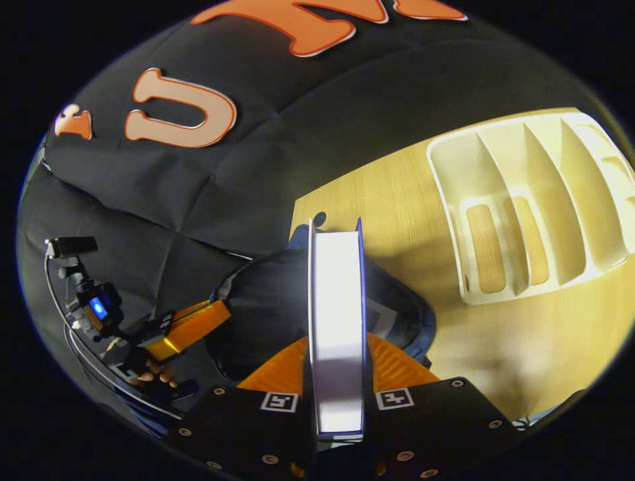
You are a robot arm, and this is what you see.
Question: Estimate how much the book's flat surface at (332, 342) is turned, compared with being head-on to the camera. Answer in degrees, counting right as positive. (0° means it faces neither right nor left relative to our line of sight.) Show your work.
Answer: Normal (right, down, forward): x=-0.11, y=-0.29, z=-0.95
Result: -3

